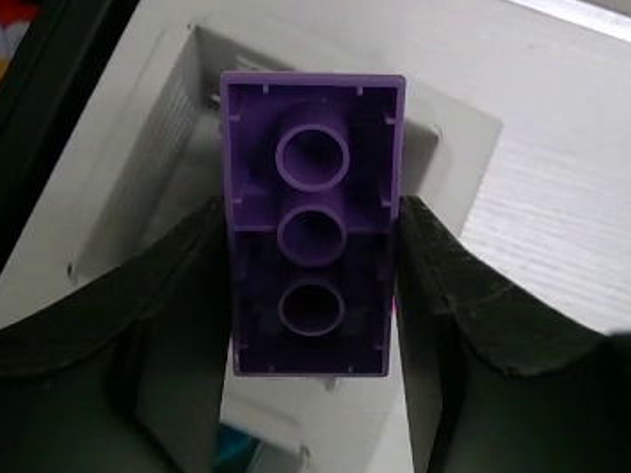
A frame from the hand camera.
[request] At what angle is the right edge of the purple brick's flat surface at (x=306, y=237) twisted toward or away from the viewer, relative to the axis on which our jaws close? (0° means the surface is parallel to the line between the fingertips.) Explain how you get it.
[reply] Normal (right, down, forward): [0.00, 0.42, -0.91]
Line between the fingertips: [1.00, 0.00, -0.04]
Result: away by 2°
